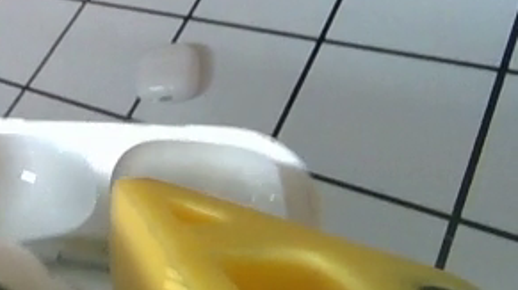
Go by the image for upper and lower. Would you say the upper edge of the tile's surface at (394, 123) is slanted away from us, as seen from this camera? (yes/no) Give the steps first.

Normal (right, down, forward): x=-0.21, y=-0.55, z=-0.81
Result: yes

